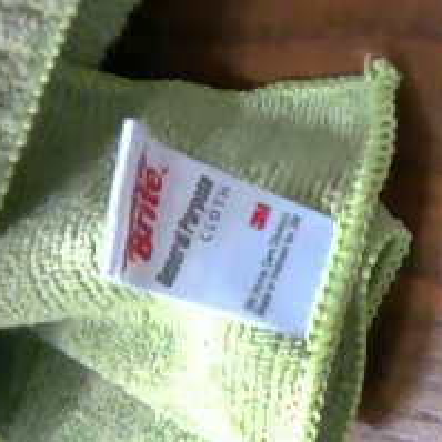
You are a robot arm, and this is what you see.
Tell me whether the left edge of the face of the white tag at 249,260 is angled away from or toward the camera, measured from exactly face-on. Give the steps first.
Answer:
Normal (right, down, forward): [0.19, -0.05, -0.98]
Result: Toward the camera.
